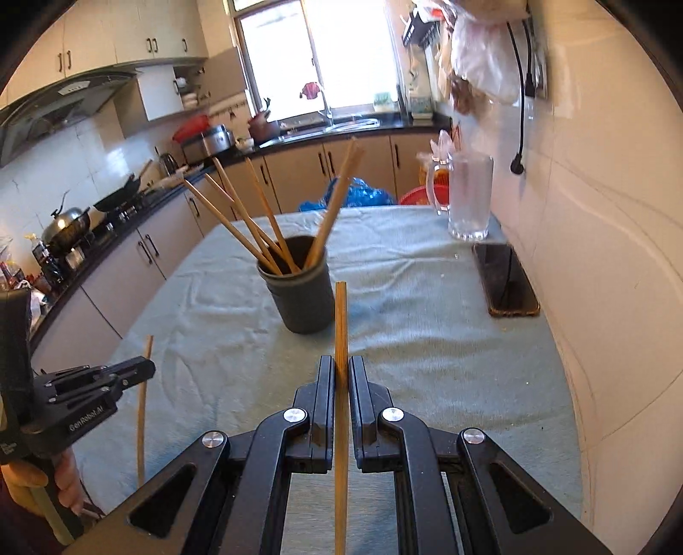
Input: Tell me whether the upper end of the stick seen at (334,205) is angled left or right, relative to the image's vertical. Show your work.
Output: Ends: upper (361,140); lower (309,270)
Result: right
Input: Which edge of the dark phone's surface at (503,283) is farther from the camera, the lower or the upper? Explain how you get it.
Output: Normal (right, down, forward): x=-0.21, y=-0.76, z=-0.61
Result: upper
